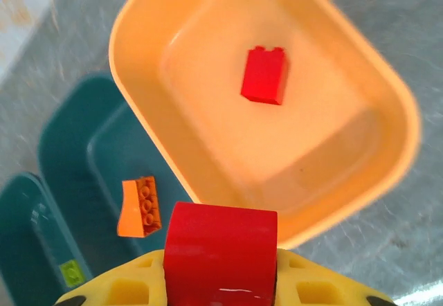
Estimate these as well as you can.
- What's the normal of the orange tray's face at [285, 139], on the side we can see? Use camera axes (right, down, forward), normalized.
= (-0.42, 0.06, -0.90)
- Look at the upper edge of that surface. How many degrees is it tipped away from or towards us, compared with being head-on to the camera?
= towards us by 1 degree
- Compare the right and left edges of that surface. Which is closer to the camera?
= the right edge
